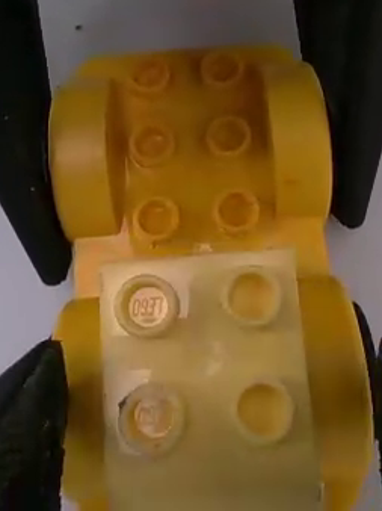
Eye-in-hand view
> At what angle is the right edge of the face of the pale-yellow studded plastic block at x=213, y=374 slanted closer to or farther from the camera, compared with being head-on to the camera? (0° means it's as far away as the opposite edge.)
Closer to the camera by 3 degrees
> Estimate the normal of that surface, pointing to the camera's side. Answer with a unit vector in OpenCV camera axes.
[-0.10, -0.09, -0.99]
